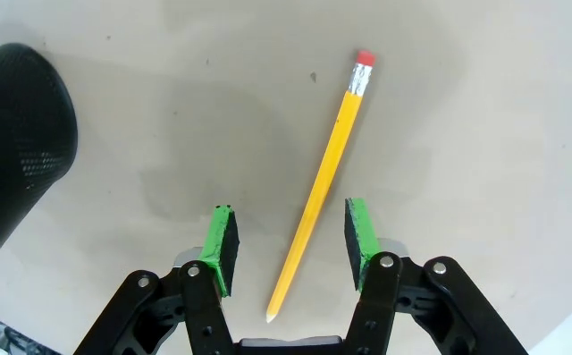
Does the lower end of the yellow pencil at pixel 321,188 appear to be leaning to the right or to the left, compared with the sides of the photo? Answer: Left
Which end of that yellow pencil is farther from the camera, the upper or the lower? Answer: Lower
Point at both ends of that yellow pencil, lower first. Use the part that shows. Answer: 267,321 and 368,52
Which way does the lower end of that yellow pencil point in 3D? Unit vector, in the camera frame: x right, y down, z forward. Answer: (-0.25, 0.82, 0.52)
